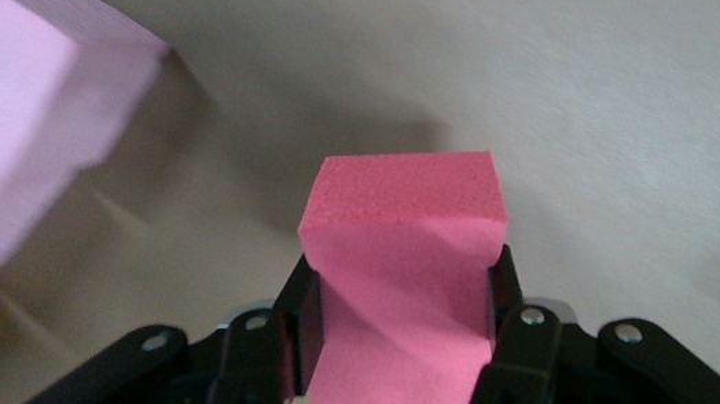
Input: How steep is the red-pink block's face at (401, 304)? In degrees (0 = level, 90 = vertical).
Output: 10°
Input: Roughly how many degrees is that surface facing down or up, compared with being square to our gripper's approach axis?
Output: down by 6°
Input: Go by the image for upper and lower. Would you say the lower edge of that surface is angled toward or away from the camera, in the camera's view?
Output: away
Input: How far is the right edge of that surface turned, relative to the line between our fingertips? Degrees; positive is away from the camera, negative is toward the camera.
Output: 0
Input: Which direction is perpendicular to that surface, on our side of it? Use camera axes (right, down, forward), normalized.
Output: (-0.12, 0.44, -0.89)
